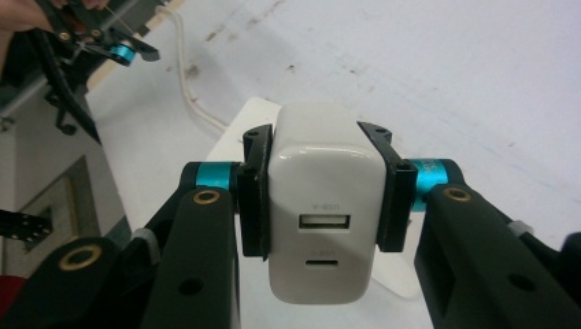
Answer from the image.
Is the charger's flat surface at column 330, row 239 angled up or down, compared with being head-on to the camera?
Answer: Down
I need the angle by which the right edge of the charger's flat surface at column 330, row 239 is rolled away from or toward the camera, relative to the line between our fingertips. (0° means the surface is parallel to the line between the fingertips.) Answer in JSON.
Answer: {"direction": "toward", "degrees": 1}
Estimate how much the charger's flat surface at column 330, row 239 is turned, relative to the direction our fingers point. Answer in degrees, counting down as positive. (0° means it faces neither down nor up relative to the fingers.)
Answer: 4
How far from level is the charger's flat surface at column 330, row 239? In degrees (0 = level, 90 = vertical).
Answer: 52 deg
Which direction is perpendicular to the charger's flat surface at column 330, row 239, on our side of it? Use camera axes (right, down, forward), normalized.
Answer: [-0.01, 0.37, -0.93]
